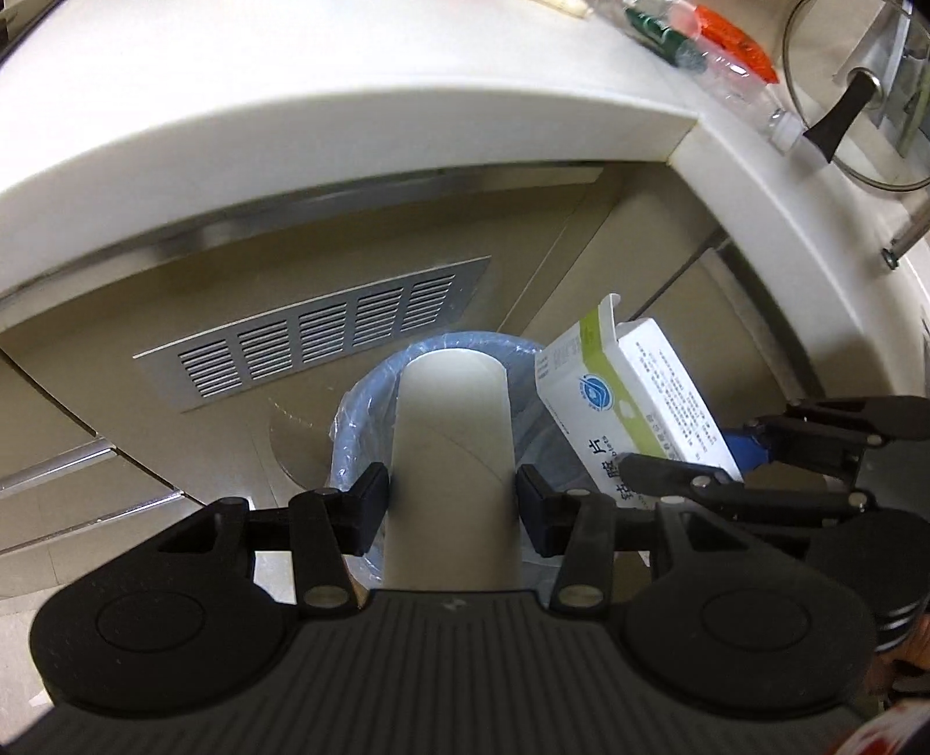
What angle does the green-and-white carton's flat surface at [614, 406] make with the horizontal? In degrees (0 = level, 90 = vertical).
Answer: 87°.
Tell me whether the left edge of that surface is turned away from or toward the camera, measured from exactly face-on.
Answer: Away.
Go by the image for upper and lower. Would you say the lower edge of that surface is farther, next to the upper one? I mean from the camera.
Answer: Yes.
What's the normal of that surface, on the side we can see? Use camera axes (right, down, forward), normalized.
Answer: x=-0.77, y=0.40, z=-0.50
